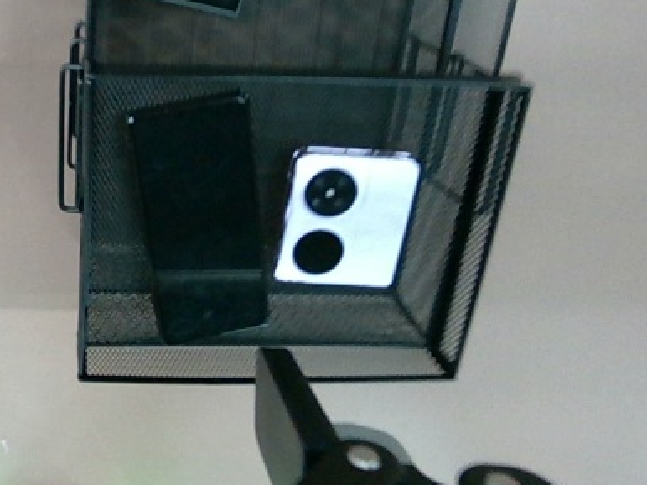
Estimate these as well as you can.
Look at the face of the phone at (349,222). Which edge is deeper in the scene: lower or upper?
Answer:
Lower
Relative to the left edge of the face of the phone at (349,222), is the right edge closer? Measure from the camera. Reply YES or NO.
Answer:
NO
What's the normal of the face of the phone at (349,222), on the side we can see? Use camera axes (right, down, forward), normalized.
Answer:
[0.30, 0.48, -0.82]
